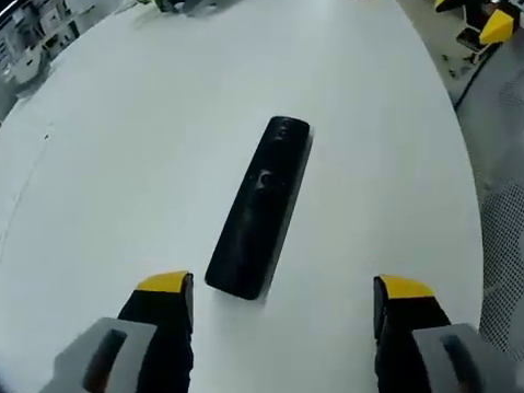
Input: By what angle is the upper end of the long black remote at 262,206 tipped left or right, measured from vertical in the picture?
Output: right by 20°
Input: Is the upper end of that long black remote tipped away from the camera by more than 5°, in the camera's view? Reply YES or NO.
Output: YES
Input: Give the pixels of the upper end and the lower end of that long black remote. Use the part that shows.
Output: 295,118 and 230,293
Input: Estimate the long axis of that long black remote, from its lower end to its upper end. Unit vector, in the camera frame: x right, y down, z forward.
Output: (0.33, -0.87, 0.36)
